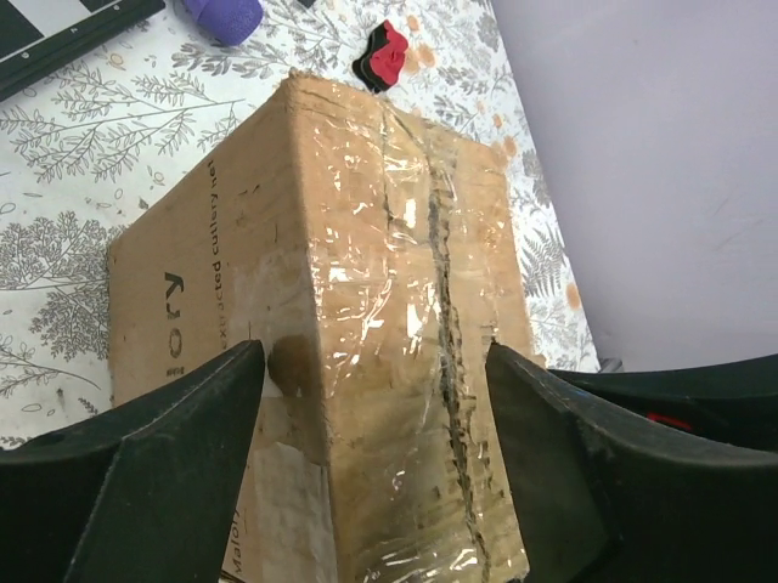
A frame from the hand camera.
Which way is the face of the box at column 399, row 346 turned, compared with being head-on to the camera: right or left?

right

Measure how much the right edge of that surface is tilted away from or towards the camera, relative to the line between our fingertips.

away by 38 degrees

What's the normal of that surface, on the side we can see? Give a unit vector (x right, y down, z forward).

[0.63, -0.19, -0.76]

